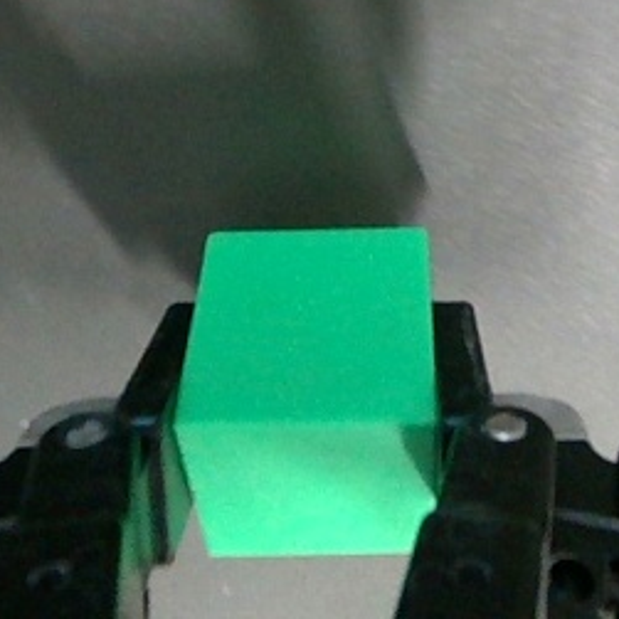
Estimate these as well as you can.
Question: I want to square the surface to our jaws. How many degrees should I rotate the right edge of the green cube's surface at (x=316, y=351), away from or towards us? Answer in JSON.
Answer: {"turn": "towards", "degrees": 1}

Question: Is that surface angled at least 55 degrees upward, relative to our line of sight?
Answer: No

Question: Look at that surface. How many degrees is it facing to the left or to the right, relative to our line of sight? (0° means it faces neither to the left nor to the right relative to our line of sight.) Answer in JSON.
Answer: {"direction": "left", "degrees": 3}

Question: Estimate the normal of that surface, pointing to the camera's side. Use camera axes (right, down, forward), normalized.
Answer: x=-0.04, y=-0.61, z=-0.79

